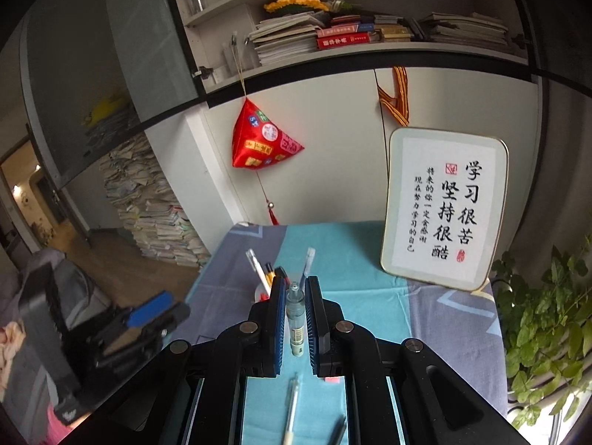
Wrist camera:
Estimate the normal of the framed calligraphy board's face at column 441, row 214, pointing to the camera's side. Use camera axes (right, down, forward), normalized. (-0.58, 0.23, -0.78)
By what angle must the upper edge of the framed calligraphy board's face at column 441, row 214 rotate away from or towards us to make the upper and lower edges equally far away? turn it 11° away from us
